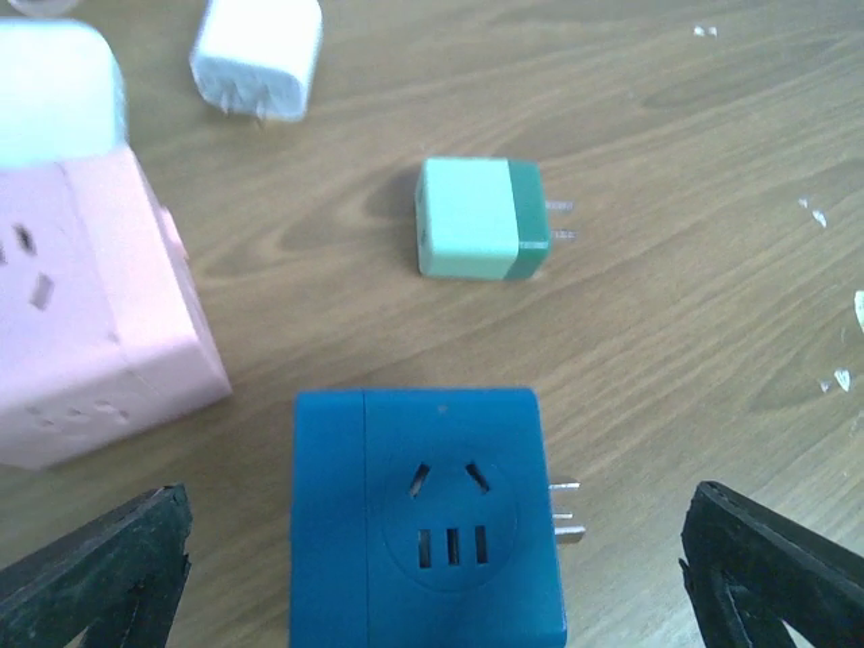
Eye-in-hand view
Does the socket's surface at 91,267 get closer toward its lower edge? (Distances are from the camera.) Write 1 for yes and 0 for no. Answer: 1
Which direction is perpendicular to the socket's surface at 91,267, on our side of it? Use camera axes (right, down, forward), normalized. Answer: (0.24, -0.35, -0.91)
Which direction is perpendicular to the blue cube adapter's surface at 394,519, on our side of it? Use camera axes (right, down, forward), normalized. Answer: (0.19, -0.38, -0.90)
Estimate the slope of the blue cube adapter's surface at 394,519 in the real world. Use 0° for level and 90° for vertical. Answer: 1 degree.
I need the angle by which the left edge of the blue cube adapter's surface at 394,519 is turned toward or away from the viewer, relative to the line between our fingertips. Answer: 11 degrees toward.
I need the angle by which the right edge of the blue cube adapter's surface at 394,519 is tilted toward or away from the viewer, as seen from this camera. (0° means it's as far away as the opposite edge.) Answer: 7 degrees away.
